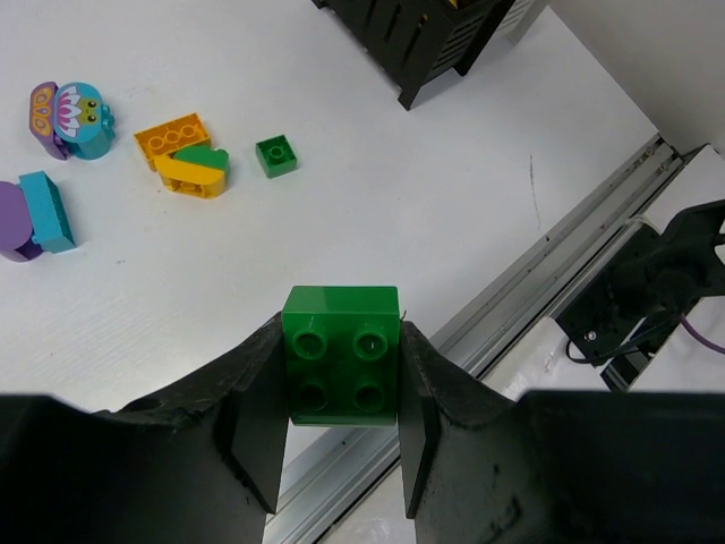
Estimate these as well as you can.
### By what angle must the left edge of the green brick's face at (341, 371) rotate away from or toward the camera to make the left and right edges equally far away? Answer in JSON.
{"turn": "toward", "degrees": 5}

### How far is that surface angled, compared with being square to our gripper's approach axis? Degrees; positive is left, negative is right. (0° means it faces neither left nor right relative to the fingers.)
1

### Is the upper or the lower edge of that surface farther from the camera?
lower

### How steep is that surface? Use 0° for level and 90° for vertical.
37 degrees

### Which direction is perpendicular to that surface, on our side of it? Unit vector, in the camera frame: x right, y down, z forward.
x=-0.03, y=0.30, z=-0.95

